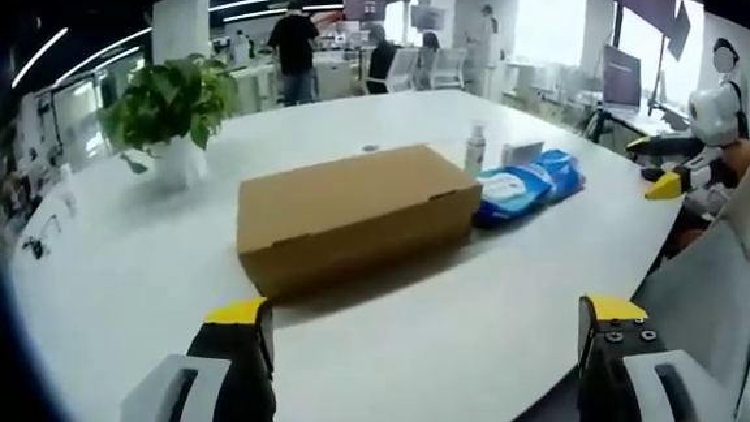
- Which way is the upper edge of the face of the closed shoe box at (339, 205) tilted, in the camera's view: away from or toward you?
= Away from me
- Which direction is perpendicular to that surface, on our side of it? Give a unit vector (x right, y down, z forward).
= [-0.06, -0.81, -0.58]
